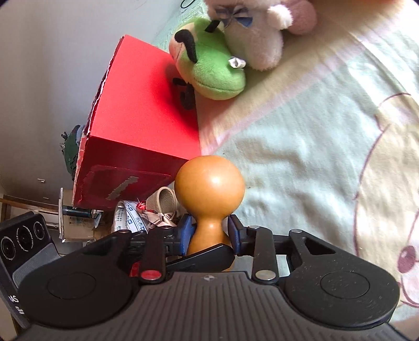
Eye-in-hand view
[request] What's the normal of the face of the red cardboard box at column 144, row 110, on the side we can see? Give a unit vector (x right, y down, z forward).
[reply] x=0.65, y=-0.36, z=-0.67
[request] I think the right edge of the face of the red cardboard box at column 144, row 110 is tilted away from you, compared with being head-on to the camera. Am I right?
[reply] Yes
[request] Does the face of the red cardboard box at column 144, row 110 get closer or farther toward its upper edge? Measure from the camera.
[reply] Farther
